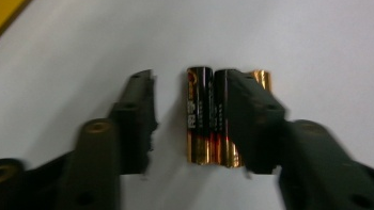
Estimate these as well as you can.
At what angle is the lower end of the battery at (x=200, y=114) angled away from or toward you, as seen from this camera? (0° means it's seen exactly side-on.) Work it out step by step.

Ends: lower (x=199, y=164); upper (x=201, y=67)
Axis, upper to lower (right, down, forward): [-0.03, 1.00, -0.04]
Result: 0°

